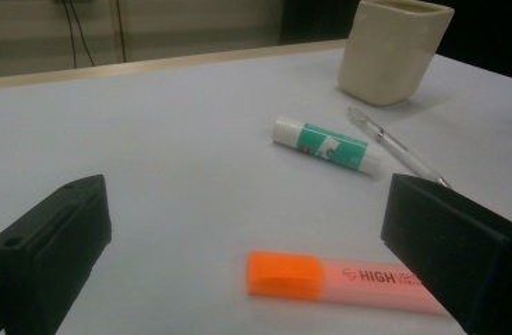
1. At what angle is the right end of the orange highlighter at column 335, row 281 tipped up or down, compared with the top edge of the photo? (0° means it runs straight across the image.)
Down by 6 degrees
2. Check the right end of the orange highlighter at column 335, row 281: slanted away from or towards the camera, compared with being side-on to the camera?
Away from the camera
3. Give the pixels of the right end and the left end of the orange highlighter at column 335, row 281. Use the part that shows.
column 444, row 293 and column 247, row 272
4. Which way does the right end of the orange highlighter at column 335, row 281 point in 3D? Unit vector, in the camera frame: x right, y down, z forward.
(0.99, 0.10, 0.11)
